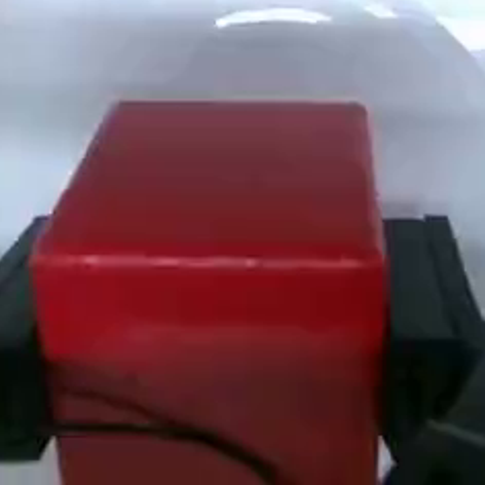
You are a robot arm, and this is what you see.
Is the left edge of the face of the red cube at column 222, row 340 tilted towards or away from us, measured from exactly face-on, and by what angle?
Away by 6°
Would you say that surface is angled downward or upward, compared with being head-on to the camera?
Down
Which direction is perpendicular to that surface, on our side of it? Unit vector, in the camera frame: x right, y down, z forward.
[-0.06, 0.54, -0.84]
